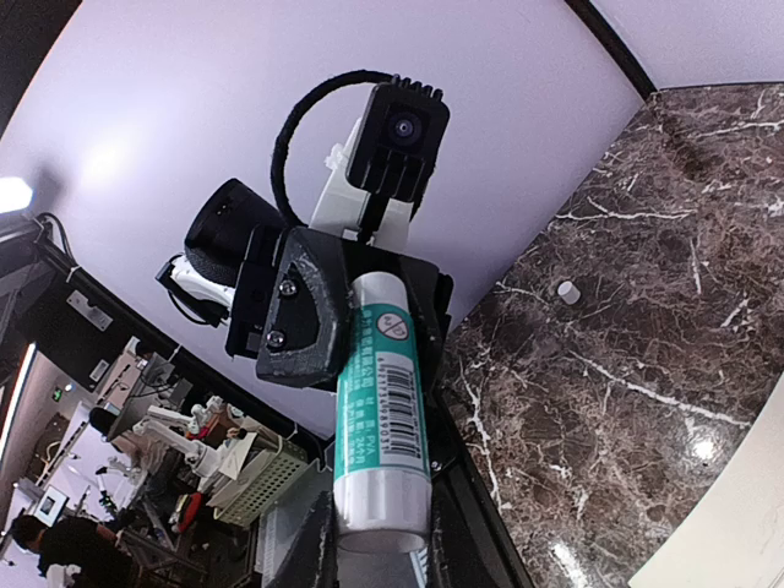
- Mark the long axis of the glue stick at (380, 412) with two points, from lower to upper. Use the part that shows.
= (379, 552) and (382, 272)
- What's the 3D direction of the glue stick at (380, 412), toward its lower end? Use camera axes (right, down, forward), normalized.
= [0.01, 0.68, -0.74]
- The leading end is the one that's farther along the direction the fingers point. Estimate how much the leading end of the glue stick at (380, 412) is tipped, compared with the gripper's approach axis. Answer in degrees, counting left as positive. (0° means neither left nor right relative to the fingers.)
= -1
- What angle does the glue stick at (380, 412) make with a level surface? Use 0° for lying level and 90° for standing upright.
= 10°
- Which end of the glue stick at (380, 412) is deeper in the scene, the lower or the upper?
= the upper end
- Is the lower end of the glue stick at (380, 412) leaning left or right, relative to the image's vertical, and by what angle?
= left by 1°
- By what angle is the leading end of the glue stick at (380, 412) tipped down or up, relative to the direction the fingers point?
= up by 17°
